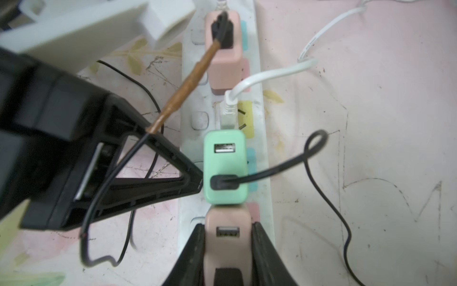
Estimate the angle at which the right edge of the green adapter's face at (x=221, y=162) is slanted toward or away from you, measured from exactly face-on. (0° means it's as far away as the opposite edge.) 9 deg toward
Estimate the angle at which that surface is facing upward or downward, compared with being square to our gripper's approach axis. 43 deg up
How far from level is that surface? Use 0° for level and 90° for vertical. 8 deg
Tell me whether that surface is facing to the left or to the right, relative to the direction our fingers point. Left
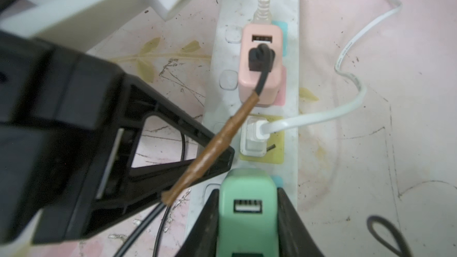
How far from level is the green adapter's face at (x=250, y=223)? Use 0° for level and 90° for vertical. 2 deg
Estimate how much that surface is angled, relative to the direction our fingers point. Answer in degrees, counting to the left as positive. -3
